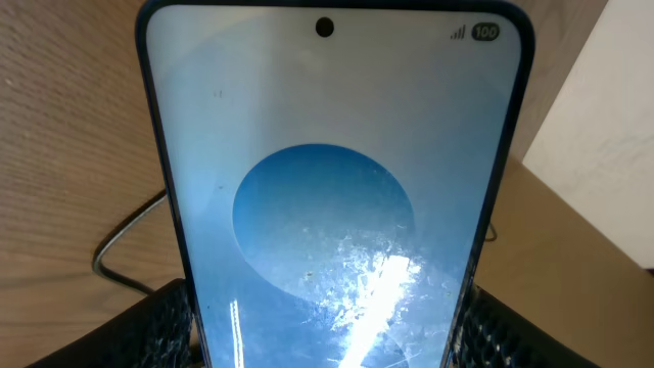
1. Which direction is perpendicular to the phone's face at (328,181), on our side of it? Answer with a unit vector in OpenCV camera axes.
x=-0.05, y=0.41, z=-0.91
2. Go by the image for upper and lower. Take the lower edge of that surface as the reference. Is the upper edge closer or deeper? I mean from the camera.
Closer
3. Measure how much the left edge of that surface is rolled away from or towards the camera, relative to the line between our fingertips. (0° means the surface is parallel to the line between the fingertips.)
Away by 2 deg
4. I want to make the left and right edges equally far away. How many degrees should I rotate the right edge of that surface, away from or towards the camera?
Turn it away from the camera by 3 deg
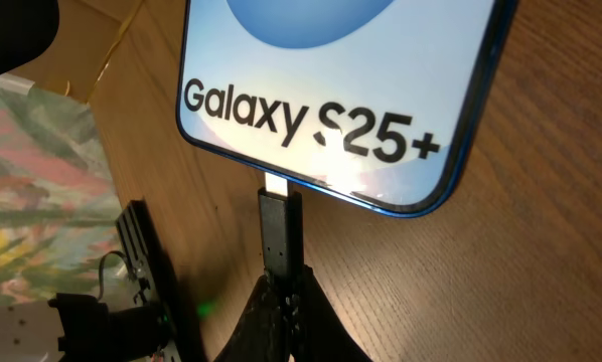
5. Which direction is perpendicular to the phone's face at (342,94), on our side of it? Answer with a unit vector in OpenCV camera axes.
x=-0.45, y=0.10, z=-0.89
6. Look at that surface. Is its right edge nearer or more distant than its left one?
Nearer
